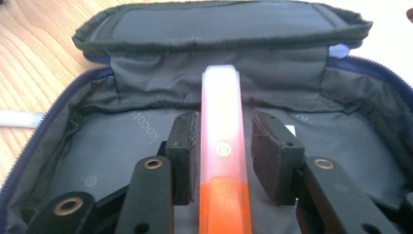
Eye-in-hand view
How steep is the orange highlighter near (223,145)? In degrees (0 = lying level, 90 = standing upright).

7°

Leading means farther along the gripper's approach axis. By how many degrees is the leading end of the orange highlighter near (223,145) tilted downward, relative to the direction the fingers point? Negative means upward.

-43

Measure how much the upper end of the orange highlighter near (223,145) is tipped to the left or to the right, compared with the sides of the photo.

2° to the left

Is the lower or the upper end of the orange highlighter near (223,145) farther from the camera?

the upper end

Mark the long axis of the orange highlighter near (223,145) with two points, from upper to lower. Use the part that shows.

(220,66) and (226,233)

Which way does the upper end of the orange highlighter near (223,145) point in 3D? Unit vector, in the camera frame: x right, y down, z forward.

(0.00, -0.87, 0.49)

